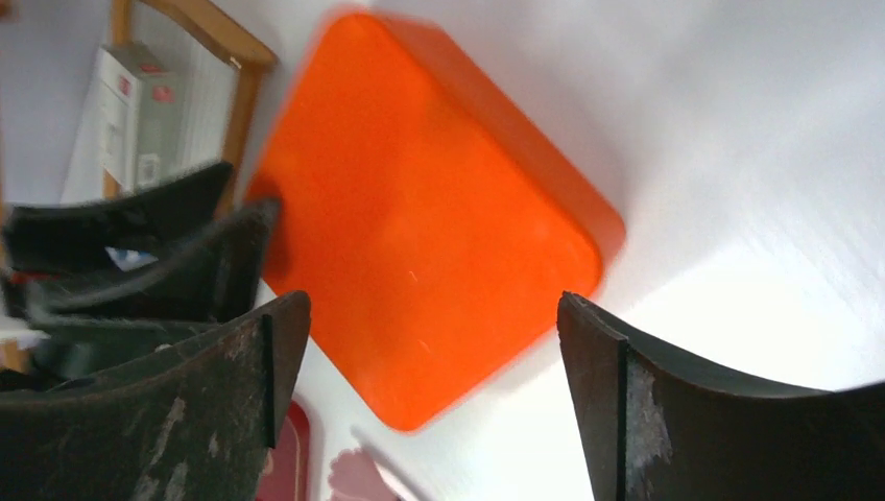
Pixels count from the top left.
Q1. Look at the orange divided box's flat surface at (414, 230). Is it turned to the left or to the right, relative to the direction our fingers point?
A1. left

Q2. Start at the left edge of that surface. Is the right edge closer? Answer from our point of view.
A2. yes

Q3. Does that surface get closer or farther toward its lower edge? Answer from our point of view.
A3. farther

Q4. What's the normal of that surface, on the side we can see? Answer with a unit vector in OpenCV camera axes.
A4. x=-0.51, y=0.28, z=-0.81

